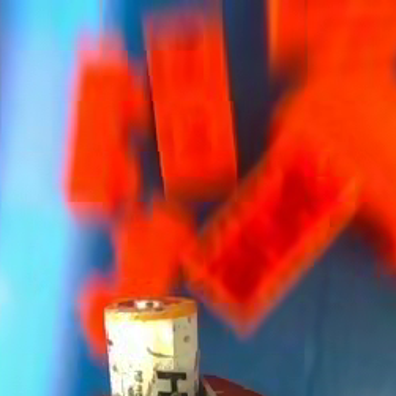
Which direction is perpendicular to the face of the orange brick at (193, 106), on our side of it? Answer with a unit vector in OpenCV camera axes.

x=0.09, y=-0.22, z=-0.97

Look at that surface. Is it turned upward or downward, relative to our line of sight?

up

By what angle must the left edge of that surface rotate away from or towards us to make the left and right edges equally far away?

turn it 5 deg away from us

